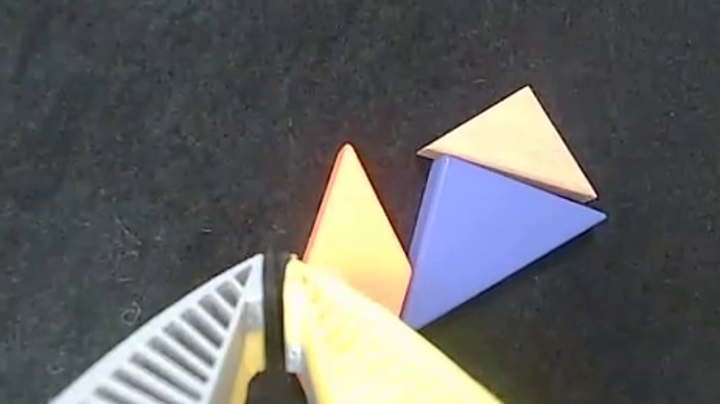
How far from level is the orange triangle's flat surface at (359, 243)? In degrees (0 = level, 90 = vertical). 3 degrees.
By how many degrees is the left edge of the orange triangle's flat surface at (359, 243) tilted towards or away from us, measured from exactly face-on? Towards by 14 degrees.
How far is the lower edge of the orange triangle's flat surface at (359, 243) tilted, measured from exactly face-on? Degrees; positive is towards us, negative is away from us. 6
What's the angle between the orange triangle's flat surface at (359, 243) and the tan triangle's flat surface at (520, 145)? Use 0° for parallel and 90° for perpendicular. 2 degrees.
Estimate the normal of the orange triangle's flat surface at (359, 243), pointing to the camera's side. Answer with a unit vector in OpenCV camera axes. x=0.23, y=-0.16, z=-0.96
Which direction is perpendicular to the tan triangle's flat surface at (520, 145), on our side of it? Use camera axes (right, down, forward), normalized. x=0.25, y=-0.13, z=-0.96
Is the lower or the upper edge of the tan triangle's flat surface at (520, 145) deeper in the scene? Upper.
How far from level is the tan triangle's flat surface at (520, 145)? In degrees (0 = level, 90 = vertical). 3 degrees.
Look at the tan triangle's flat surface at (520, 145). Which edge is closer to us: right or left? Left.
